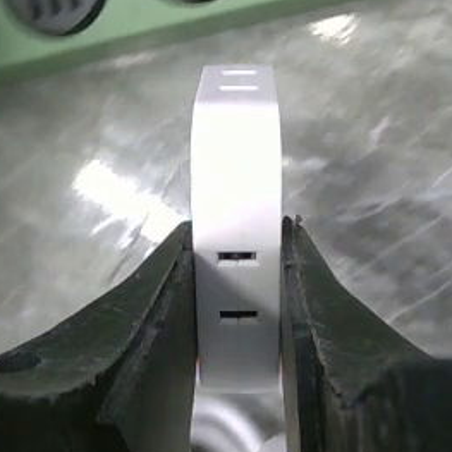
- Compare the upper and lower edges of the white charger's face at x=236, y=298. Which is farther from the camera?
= lower
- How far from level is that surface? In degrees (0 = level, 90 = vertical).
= 18°
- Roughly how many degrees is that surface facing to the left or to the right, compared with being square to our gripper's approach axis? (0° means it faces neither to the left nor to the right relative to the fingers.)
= right by 2°
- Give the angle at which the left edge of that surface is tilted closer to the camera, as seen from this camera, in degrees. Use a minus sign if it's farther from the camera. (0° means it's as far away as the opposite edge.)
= -1
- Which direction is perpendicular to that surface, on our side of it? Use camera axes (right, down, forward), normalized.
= [-0.03, 0.39, -0.92]
